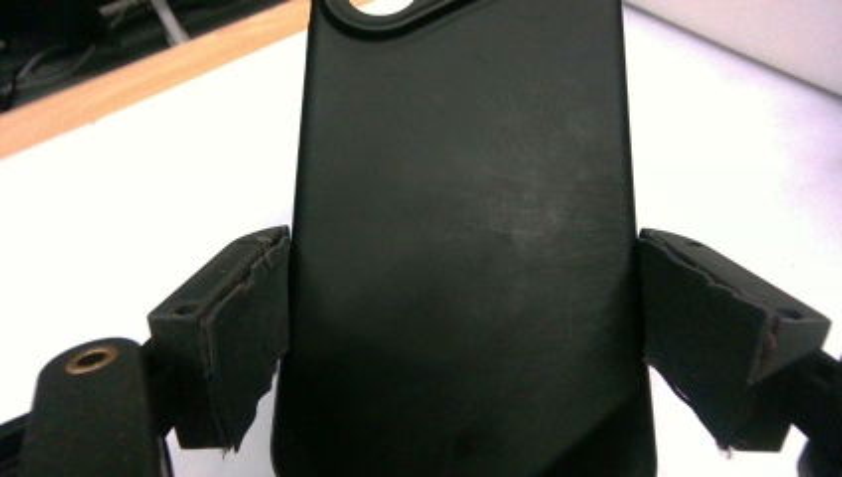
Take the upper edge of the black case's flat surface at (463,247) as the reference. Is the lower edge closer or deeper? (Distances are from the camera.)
closer
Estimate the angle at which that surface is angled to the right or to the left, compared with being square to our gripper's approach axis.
5 deg left
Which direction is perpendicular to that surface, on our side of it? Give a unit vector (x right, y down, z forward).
x=-0.08, y=-0.18, z=-0.98
